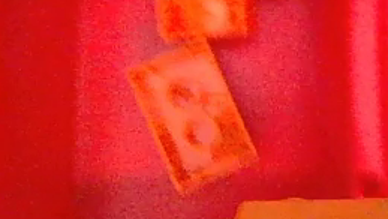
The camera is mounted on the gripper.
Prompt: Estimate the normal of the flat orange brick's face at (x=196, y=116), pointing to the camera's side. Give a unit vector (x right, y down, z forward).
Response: (-0.17, 0.00, -0.99)

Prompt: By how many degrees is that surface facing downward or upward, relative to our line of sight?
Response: 0 degrees

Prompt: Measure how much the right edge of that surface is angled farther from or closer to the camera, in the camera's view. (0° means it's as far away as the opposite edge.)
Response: 10 degrees closer

